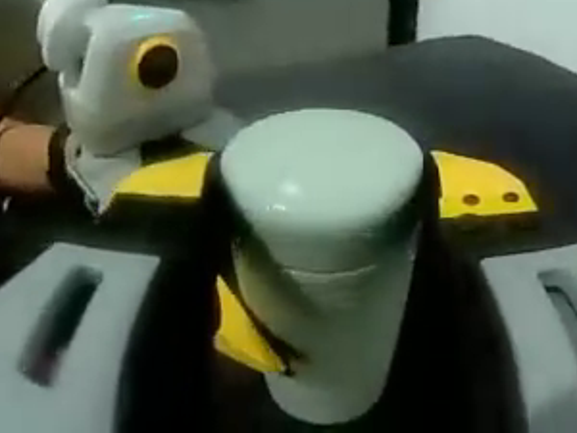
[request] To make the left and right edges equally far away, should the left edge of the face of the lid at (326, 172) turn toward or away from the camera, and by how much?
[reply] Turn it toward the camera by 1°.
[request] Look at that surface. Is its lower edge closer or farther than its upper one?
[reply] Closer.
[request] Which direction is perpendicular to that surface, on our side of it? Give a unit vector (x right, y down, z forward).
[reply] x=-0.06, y=-0.65, z=-0.76
